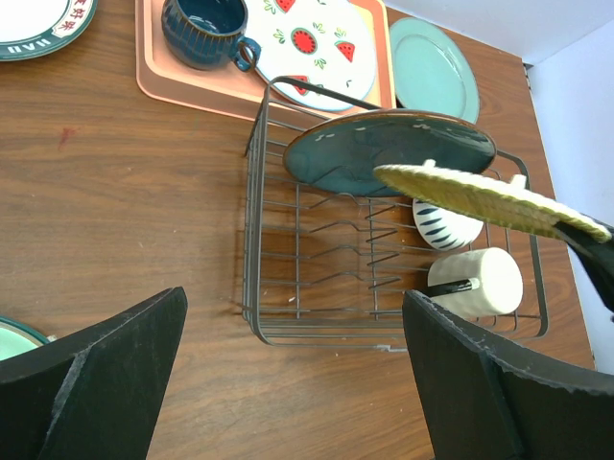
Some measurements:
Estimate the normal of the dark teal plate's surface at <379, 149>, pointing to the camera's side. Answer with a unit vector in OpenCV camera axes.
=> [-0.03, 0.98, -0.21]
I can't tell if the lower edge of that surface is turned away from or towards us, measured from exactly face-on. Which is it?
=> away
